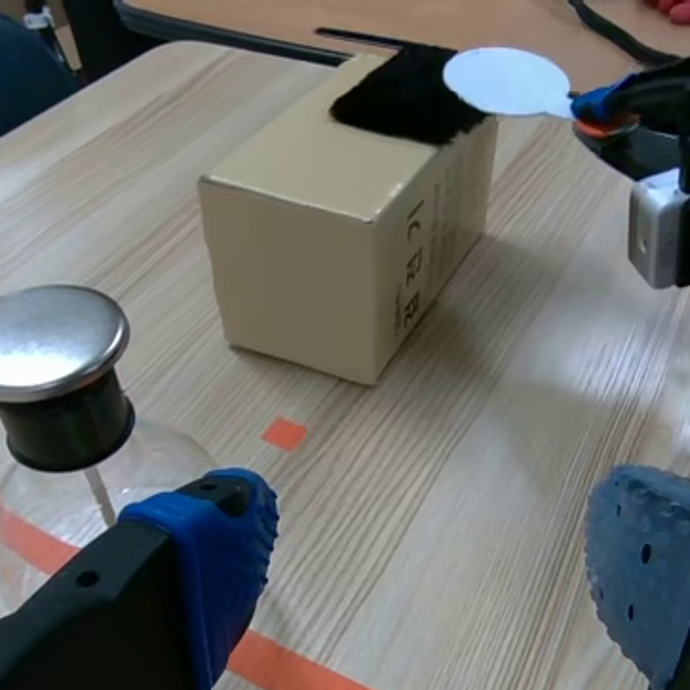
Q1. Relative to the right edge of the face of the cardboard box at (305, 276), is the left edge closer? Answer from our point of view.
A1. no

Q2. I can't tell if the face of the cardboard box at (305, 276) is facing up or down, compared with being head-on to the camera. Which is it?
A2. down

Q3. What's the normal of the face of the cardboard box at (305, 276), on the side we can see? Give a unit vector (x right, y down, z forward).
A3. x=-0.44, y=0.58, z=-0.68

